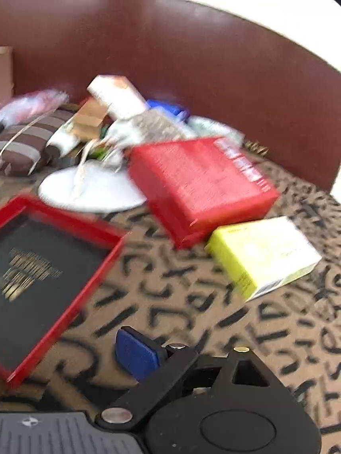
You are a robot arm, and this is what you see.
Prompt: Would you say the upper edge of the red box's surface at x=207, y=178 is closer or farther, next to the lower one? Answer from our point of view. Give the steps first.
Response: Normal (right, down, forward): (0.32, -0.61, -0.72)
Result: farther

